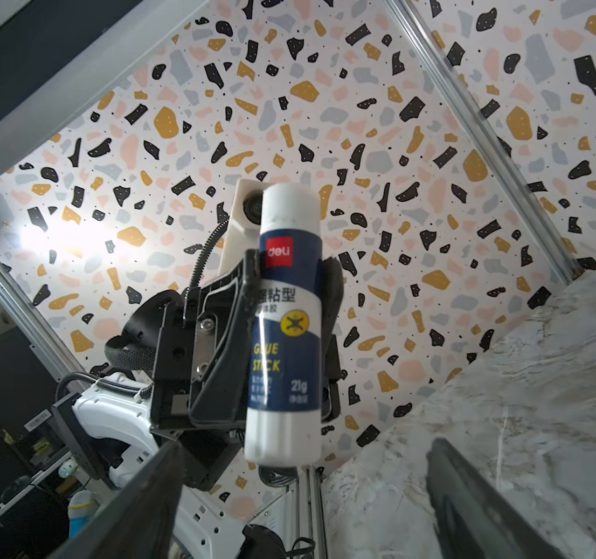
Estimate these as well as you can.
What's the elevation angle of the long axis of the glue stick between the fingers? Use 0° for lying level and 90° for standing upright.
47 degrees
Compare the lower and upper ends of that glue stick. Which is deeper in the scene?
upper
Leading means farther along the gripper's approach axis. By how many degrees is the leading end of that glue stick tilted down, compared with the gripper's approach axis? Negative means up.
-48
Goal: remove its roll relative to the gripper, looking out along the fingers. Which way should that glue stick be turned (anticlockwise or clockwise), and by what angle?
turn it anticlockwise by 4 degrees
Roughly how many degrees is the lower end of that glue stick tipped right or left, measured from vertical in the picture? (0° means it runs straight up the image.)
left by 3 degrees
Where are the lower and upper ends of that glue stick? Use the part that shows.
(x=279, y=466) and (x=294, y=183)
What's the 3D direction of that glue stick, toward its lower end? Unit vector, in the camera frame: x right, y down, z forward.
(-0.05, 0.97, -0.25)
